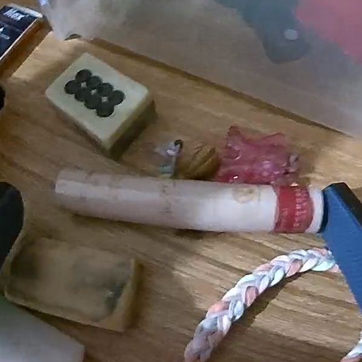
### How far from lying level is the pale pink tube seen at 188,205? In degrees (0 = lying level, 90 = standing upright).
1°

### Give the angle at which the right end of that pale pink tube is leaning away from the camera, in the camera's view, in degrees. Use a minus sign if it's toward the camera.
-3

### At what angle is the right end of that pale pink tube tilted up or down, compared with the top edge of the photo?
4° down

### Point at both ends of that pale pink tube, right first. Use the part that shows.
325,211 and 53,189

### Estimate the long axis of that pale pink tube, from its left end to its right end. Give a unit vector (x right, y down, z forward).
(0.99, 0.08, -0.07)

